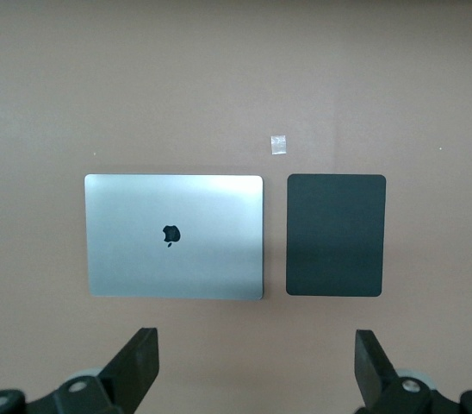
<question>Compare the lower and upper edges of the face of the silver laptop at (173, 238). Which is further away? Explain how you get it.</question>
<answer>Normal (right, down, forward): x=-0.17, y=0.09, z=-0.98
Result: lower</answer>
